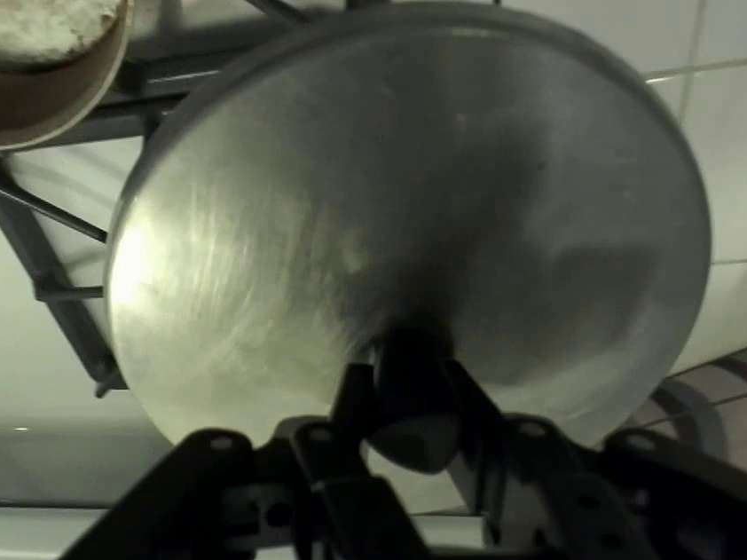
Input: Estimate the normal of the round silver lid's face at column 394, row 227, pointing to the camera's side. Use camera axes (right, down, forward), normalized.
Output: x=0.07, y=0.54, z=-0.84
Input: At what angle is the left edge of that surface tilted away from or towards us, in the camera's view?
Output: 7 deg towards us
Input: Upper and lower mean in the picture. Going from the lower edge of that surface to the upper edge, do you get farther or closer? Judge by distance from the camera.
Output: closer
